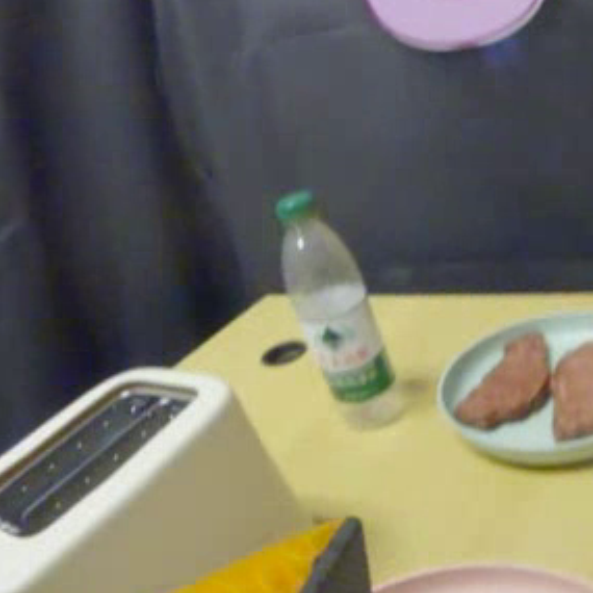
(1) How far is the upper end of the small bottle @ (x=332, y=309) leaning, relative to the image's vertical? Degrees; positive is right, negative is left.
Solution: -22
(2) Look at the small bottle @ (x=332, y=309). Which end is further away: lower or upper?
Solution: The lower end
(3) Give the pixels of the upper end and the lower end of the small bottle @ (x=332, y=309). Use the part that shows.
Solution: (x=289, y=193) and (x=381, y=424)
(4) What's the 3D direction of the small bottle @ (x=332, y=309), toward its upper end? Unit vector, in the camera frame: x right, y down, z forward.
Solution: (-0.33, -0.91, -0.24)
